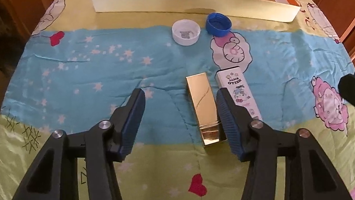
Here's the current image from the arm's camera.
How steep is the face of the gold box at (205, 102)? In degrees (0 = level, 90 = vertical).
6 degrees
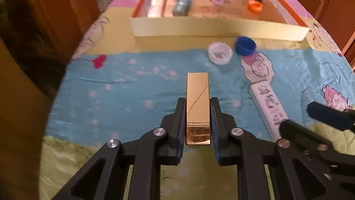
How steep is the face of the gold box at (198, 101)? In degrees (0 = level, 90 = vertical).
3 degrees
